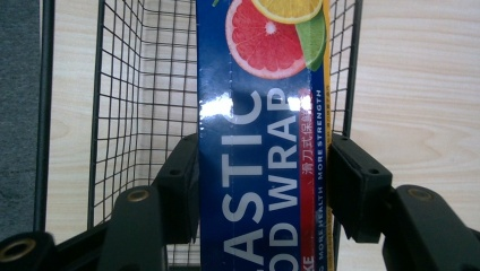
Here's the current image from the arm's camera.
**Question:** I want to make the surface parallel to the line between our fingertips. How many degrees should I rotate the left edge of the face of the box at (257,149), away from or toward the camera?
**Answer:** 0 degrees.

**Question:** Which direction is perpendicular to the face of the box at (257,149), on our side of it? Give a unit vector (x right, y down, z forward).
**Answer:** x=0.00, y=-0.02, z=-1.00

